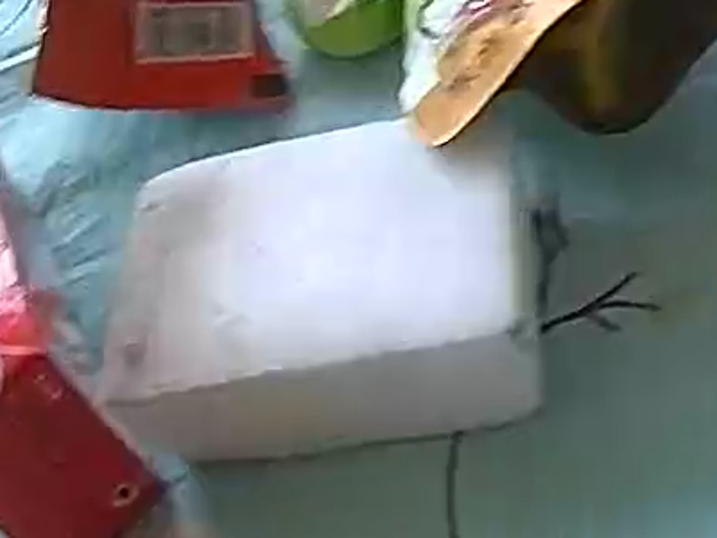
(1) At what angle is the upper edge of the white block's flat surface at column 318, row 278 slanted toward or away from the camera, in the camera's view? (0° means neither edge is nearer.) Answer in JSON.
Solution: {"direction": "away", "degrees": 35}
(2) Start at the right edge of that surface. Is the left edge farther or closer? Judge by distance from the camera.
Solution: farther
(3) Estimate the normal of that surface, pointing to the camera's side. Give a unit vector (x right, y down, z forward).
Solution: [-0.30, -0.54, -0.78]
